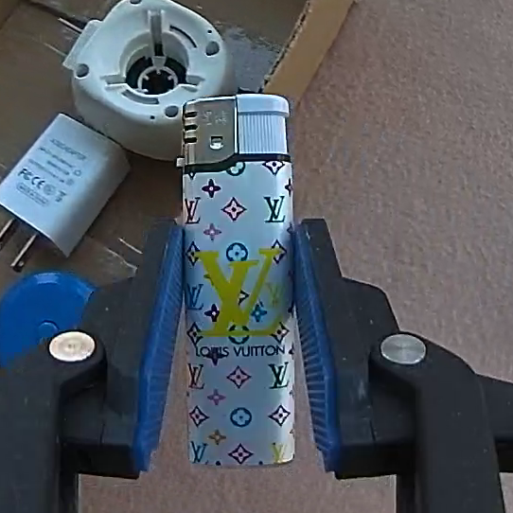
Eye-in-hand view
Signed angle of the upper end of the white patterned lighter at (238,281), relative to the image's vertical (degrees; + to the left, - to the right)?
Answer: 2
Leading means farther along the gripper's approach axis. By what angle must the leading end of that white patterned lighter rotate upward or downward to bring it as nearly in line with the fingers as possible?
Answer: turn it down by 62 degrees
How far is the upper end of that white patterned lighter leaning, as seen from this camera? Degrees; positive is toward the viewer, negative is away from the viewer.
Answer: 7
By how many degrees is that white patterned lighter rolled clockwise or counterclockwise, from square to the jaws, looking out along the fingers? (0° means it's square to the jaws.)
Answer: CCW by 3 degrees
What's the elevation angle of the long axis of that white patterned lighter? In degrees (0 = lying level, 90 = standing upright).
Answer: 18 degrees
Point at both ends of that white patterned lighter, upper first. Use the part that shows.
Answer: (230,95) and (246,466)
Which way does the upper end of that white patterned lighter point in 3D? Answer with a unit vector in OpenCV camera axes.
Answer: [-0.04, -1.00, -0.07]
